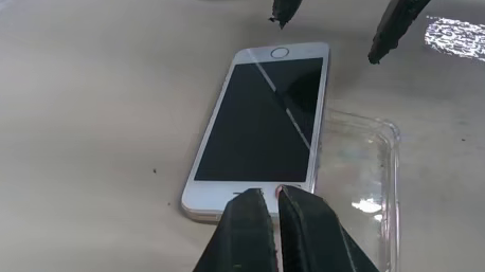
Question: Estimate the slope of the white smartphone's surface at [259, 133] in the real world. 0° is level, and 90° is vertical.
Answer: 11 degrees

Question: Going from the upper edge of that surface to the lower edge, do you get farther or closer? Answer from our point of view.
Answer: Closer

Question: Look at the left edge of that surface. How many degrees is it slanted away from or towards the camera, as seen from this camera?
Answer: 4 degrees away

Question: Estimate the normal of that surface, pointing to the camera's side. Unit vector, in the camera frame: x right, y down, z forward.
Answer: x=-0.08, y=-0.68, z=-0.73

